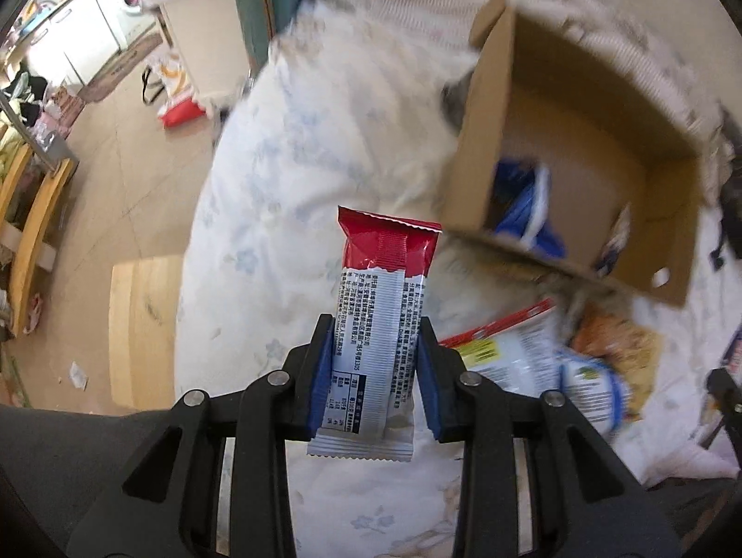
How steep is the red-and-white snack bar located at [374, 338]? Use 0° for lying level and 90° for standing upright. 8°
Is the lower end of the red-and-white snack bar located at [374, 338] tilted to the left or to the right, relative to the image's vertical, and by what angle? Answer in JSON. {"direction": "left", "degrees": 6}
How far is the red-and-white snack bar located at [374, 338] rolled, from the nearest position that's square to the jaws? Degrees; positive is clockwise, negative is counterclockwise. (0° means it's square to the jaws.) 7
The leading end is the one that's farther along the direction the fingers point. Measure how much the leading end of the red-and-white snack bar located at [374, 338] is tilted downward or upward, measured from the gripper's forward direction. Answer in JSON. {"direction": "up", "degrees": 61}
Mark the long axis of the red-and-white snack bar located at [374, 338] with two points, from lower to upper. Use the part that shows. [360, 462] and [387, 211]
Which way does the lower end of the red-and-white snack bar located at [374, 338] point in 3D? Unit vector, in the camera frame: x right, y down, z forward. (-0.11, 0.98, -0.14)
